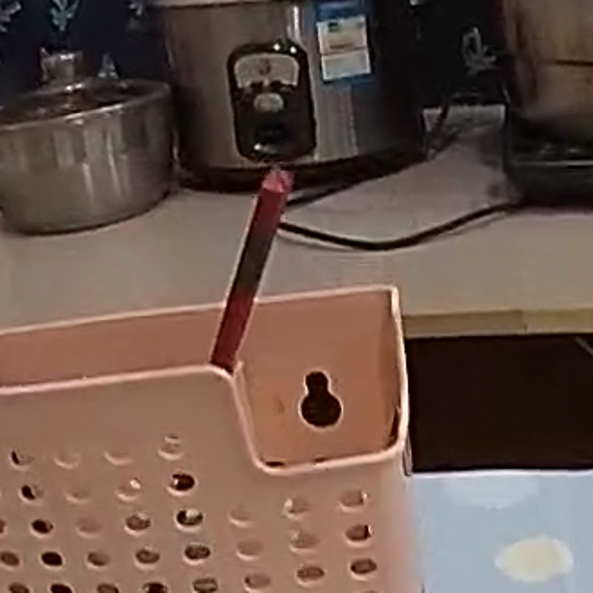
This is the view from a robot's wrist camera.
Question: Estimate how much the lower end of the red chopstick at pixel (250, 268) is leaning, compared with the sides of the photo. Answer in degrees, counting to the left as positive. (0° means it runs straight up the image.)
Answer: 17

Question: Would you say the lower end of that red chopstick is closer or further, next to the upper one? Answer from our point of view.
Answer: further

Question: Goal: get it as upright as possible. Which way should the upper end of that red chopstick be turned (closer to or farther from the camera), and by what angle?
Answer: turn it 22 degrees farther from the camera

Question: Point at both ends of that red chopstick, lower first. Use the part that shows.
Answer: (220, 369) and (281, 167)

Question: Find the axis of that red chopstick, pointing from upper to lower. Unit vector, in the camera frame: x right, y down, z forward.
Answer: (-0.26, 0.76, 0.59)

